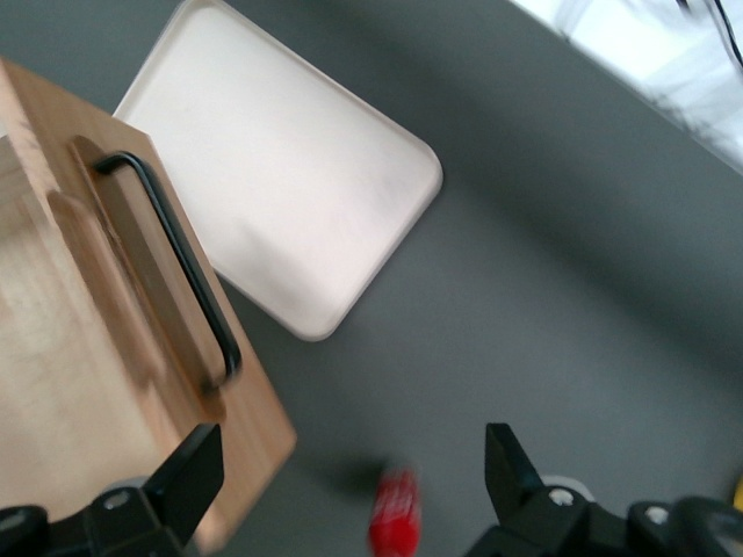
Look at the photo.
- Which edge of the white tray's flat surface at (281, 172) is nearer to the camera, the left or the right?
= Right.
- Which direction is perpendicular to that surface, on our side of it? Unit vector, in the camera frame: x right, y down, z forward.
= x=-0.10, y=0.05, z=-0.99
